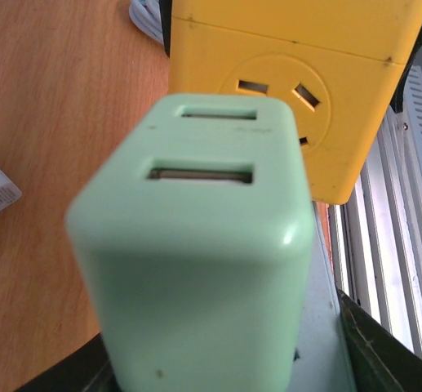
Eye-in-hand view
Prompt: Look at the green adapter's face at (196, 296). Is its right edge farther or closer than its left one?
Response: Closer

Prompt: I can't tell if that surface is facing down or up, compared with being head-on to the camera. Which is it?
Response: Down

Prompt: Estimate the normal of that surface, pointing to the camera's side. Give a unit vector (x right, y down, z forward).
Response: [-0.11, 0.60, -0.79]

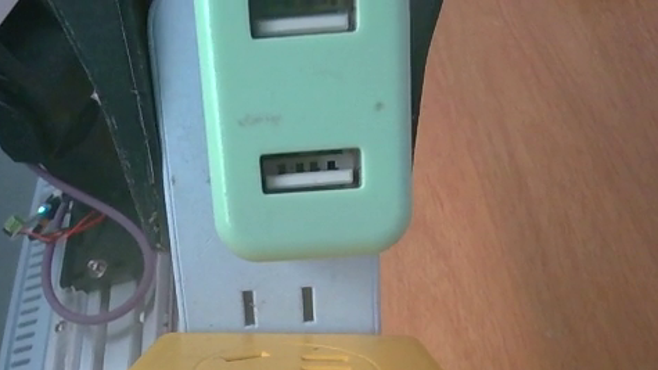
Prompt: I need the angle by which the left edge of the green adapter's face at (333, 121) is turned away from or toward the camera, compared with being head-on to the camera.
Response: Toward by 3°

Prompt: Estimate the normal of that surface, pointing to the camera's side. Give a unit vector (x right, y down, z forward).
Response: [0.04, 0.01, -1.00]

